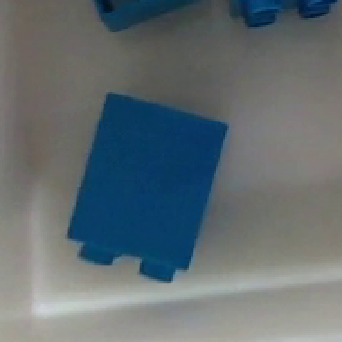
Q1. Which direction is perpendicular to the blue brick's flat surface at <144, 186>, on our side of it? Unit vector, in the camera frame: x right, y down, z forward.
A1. (-0.03, 0.03, -1.00)

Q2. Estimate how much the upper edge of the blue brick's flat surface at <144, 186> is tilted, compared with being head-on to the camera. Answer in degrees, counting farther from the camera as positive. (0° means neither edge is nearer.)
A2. -3

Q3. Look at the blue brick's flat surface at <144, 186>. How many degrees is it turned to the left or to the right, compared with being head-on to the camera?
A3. left by 4 degrees

